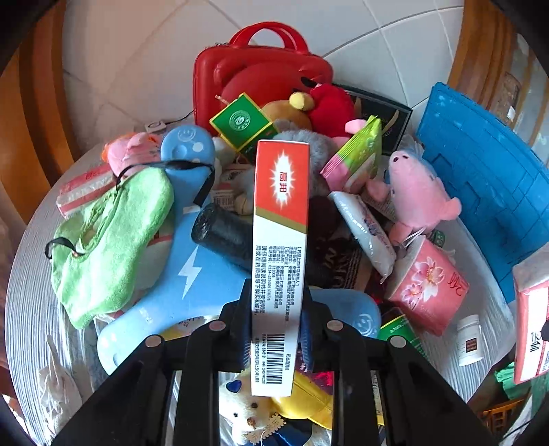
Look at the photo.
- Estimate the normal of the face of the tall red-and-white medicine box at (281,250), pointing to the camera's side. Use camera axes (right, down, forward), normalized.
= (-0.02, 0.04, -1.00)
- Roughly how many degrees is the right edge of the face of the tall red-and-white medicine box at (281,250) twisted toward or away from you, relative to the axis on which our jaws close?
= toward by 2°
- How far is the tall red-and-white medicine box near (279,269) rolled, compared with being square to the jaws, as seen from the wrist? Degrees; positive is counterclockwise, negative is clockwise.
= -2
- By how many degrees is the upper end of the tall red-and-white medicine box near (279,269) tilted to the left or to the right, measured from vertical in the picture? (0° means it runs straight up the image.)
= right by 3°
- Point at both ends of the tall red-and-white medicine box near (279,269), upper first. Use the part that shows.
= (284,139) and (272,397)
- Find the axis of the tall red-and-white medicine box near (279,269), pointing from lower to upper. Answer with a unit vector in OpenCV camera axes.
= (0.04, -1.00, -0.05)
